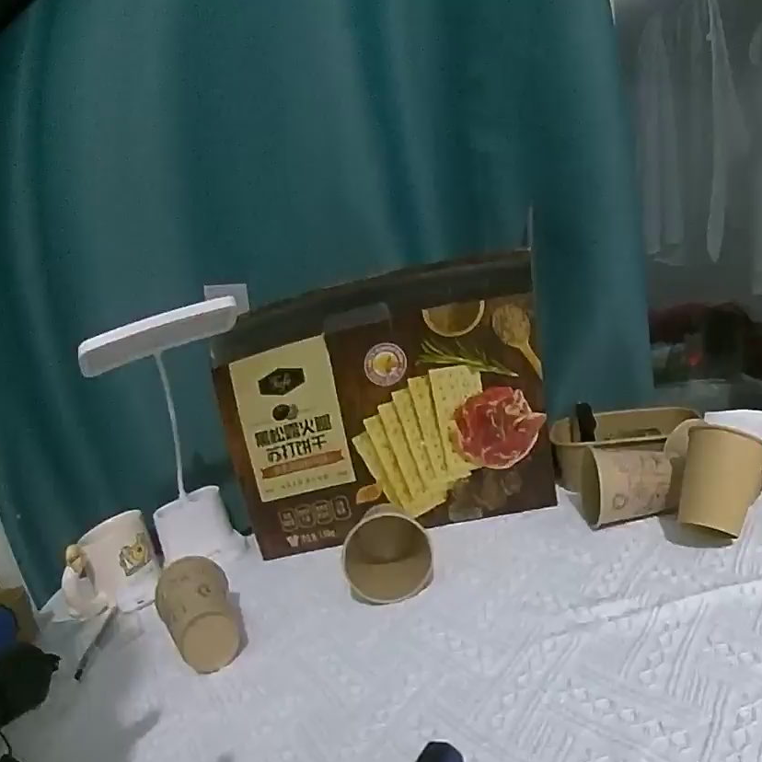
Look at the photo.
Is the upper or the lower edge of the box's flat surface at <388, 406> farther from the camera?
lower
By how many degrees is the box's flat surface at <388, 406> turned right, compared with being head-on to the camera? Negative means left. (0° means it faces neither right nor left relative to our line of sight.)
-10
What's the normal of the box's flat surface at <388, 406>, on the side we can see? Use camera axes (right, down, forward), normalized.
x=-0.19, y=0.14, z=-0.97
